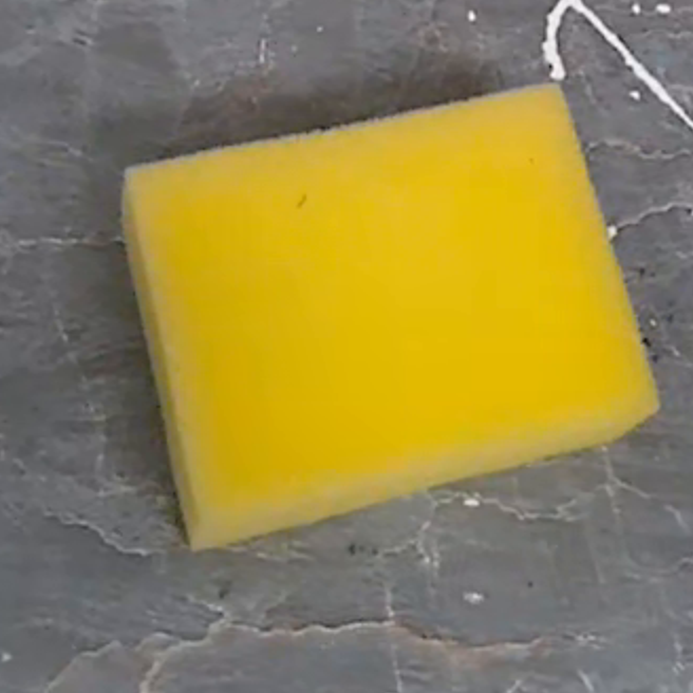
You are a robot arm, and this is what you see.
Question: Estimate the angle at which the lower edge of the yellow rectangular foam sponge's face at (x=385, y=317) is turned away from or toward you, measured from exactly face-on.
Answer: 16 degrees toward me.

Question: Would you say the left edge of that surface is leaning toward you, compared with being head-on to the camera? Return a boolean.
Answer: True

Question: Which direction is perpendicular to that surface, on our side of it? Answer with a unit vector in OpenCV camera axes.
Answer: x=0.19, y=-0.26, z=-0.95

